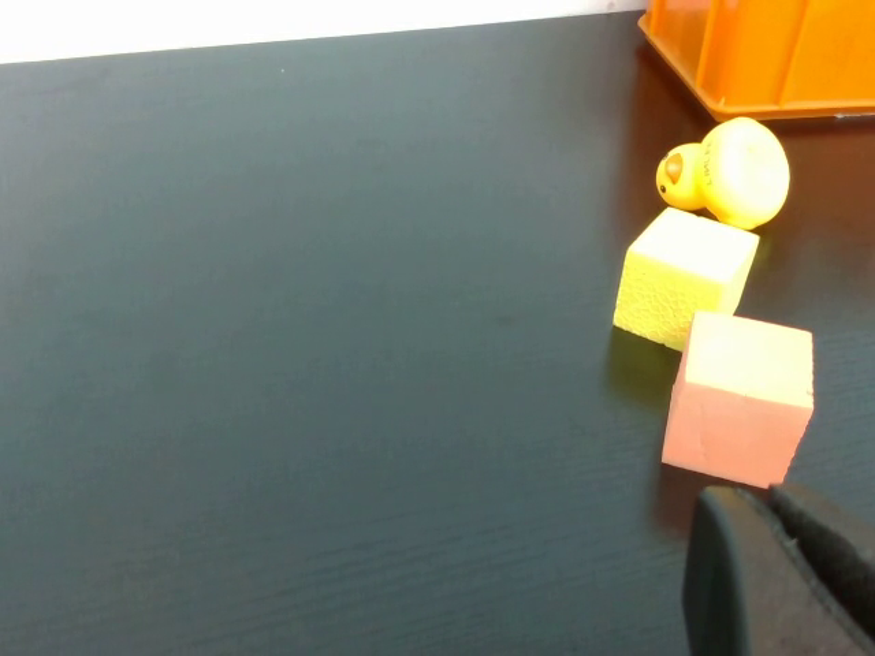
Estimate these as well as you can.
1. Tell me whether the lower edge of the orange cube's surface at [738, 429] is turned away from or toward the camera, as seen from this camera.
away
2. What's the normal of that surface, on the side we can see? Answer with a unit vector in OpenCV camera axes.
x=-0.37, y=0.54, z=-0.76
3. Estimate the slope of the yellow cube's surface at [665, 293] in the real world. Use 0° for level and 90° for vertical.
87°
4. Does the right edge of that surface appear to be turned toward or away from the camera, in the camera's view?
toward
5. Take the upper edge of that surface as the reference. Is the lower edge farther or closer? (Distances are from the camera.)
farther
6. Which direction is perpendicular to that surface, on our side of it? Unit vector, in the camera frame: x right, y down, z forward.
x=-0.58, y=0.50, z=-0.64
